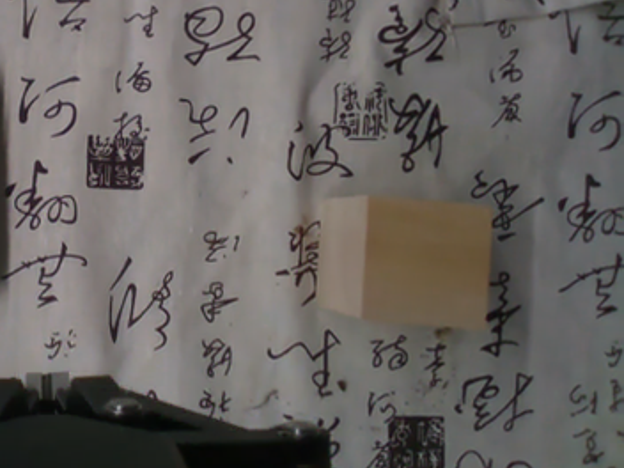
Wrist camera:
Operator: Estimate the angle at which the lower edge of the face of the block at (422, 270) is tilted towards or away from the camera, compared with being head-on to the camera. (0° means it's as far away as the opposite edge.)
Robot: away by 4 deg
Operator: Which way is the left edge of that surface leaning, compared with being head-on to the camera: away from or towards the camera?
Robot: towards
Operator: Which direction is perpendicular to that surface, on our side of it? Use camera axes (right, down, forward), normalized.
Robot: (0.34, 0.03, -0.94)
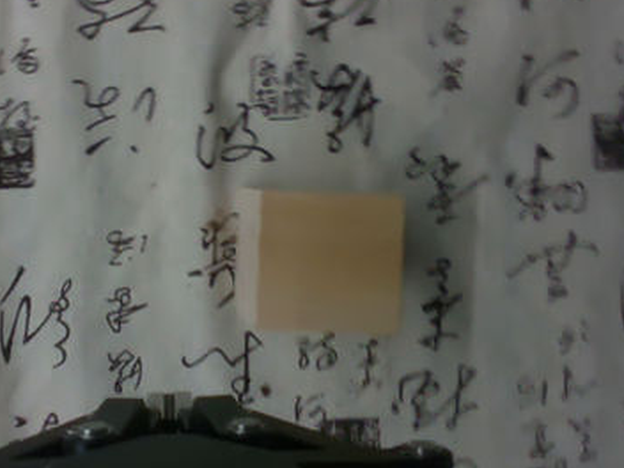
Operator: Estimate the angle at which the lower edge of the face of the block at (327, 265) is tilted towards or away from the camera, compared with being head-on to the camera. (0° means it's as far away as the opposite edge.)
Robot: away by 8 deg
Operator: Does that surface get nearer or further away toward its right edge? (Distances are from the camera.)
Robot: further away
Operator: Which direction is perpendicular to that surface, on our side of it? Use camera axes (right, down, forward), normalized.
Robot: (0.24, 0.11, -0.96)
